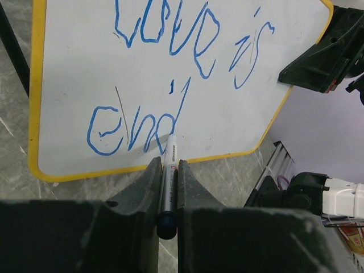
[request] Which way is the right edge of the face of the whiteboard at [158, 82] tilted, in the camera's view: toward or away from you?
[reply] Away
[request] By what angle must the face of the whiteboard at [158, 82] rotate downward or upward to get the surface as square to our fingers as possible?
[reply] Turn it 11° down
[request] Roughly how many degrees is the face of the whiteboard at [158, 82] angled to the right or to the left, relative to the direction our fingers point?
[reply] 36° right
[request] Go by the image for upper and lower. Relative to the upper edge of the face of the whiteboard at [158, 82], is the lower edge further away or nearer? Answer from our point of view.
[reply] Further away
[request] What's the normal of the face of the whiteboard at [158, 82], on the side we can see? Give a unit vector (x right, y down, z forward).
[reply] (0.57, 0.52, -0.64)
